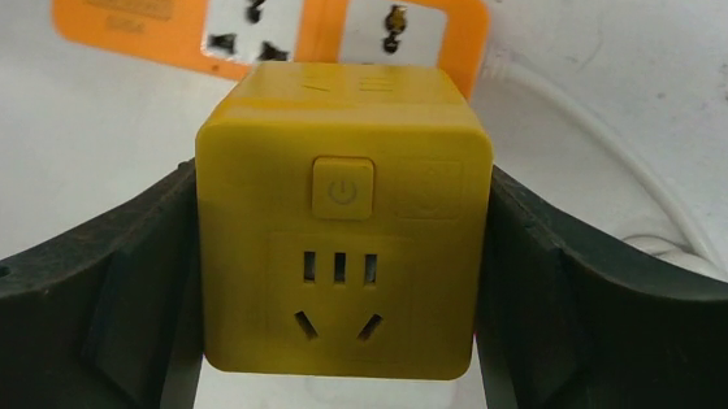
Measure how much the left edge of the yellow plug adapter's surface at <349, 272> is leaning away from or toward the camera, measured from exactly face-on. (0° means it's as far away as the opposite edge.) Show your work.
Normal (right, down, forward): x=0.01, y=0.34, z=-0.94
Result: away by 1 degree

